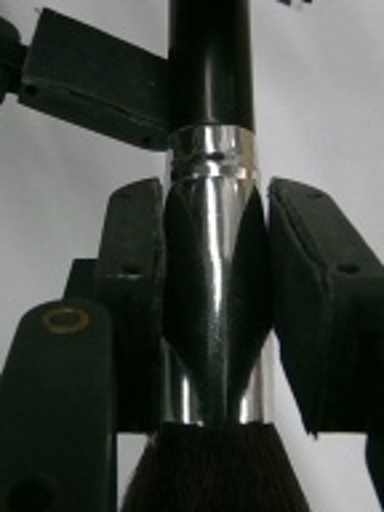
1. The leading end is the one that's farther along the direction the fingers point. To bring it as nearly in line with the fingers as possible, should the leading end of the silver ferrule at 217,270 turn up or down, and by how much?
Turn it down by 54 degrees.
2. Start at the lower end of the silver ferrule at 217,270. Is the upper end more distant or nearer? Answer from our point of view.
More distant.
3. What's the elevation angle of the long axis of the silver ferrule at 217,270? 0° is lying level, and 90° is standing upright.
10 degrees.
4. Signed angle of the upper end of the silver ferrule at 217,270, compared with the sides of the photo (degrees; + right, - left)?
-1
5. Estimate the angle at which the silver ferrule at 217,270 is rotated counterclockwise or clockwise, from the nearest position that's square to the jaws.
0 degrees.
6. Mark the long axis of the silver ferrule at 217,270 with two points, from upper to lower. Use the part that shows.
213,126 and 221,424
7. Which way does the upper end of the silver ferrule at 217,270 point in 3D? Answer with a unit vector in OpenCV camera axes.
[-0.01, -0.98, 0.19]
